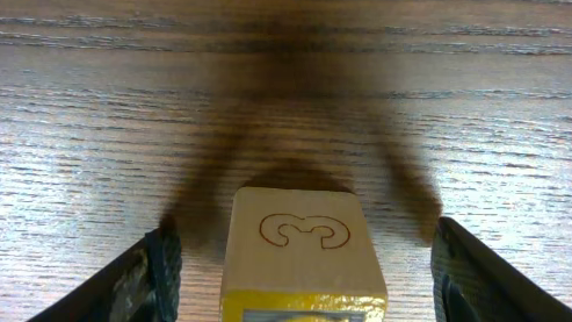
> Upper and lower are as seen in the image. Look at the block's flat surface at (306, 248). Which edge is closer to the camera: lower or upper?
lower
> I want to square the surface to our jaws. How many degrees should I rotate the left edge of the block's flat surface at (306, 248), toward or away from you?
turn it away from me by 5 deg
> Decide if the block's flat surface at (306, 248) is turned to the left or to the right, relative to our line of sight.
right
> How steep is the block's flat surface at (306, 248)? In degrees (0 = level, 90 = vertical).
89 deg
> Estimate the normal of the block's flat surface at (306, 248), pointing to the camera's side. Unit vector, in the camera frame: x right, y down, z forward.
x=0.09, y=-0.84, z=-0.53
